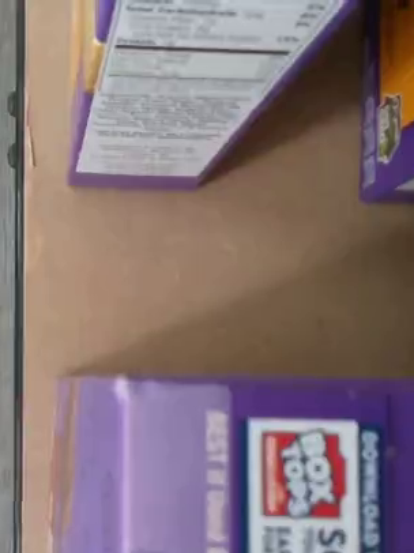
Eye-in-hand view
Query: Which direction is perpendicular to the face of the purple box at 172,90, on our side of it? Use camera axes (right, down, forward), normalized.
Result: x=-0.01, y=0.99, z=-0.12
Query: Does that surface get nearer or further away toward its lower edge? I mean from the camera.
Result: further away
